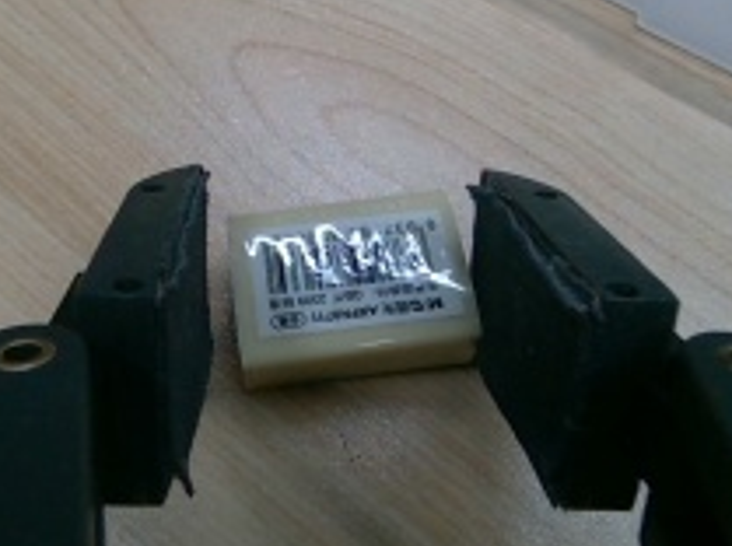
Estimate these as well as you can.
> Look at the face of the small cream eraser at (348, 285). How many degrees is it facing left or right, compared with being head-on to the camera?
right by 3 degrees
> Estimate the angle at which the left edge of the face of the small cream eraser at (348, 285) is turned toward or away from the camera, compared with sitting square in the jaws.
away from the camera by 2 degrees
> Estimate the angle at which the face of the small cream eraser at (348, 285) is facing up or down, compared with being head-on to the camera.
up by 22 degrees
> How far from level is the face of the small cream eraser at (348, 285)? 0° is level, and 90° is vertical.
2 degrees
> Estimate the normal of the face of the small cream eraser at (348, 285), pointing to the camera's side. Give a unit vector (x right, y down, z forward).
(0.07, -0.39, -0.92)
